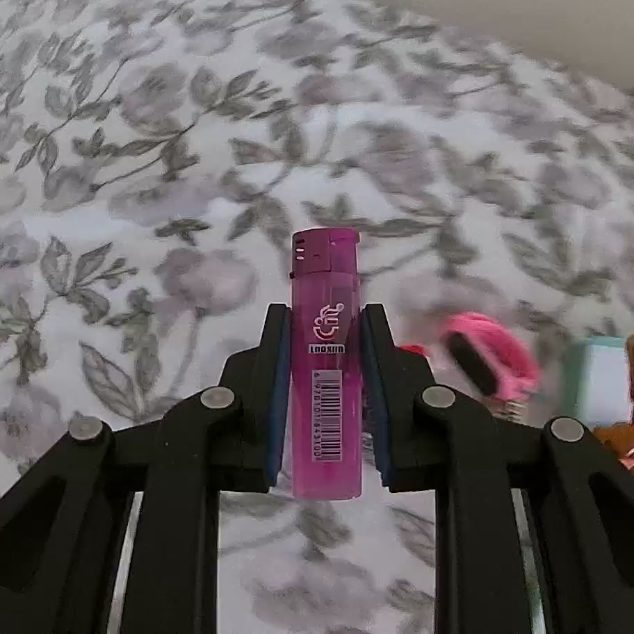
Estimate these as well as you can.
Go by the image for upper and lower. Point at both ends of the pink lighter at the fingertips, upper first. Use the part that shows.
(324,227) and (326,499)

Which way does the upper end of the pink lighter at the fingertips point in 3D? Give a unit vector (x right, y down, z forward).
[0.00, -0.99, 0.14]

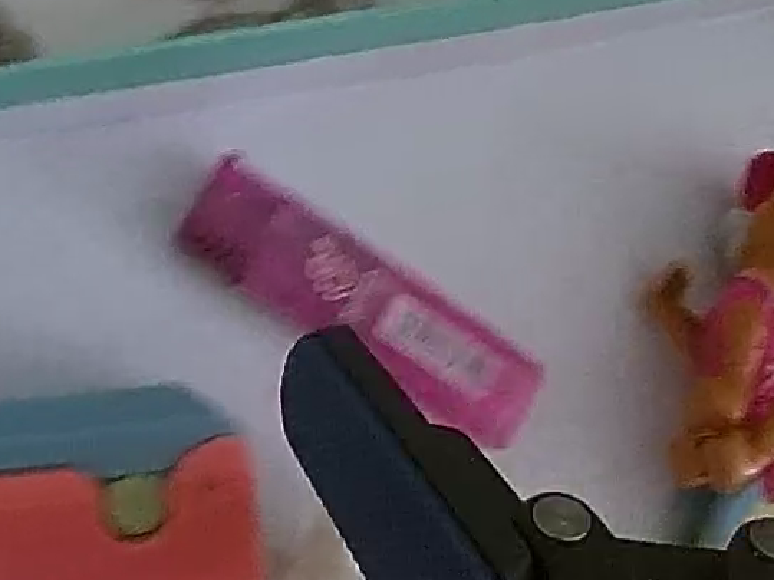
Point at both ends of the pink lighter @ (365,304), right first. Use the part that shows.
(530,411) and (196,197)

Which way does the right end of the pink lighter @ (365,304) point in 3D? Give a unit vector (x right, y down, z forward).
[0.82, 0.52, 0.26]

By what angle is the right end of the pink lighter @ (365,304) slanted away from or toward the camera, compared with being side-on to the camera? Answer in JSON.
{"direction": "away", "degrees": 15}

